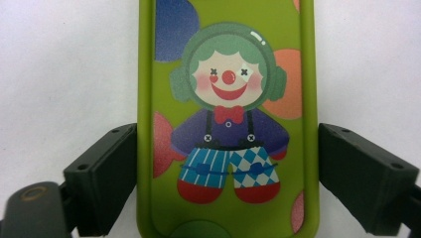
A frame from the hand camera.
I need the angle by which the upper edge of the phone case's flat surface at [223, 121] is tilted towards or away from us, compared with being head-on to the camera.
1 deg away
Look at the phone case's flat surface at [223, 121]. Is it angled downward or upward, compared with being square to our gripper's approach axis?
up
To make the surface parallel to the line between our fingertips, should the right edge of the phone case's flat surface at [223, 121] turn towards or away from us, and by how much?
turn it 1 deg towards us
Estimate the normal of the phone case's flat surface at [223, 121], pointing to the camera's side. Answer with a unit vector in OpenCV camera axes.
(0.02, -0.04, -1.00)
